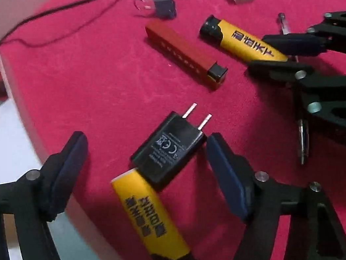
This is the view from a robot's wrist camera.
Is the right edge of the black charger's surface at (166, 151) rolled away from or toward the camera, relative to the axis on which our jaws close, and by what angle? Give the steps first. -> Normal (right, down, forward): [-0.03, -0.21, -0.98]
Line between the fingertips: [0.99, -0.01, 0.15]
Result: 10° toward
